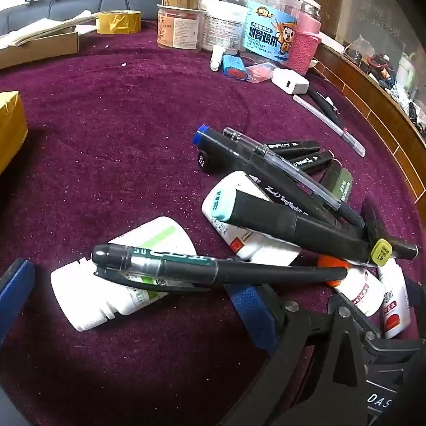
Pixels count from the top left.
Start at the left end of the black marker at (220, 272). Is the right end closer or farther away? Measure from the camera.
farther away
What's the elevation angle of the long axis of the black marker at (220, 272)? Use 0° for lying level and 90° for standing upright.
6 degrees
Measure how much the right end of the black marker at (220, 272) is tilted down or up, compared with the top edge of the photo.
down by 4 degrees
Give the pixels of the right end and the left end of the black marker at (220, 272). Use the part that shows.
(346, 272) and (91, 254)
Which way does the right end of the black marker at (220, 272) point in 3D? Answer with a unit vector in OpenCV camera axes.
[0.91, 0.16, 0.39]
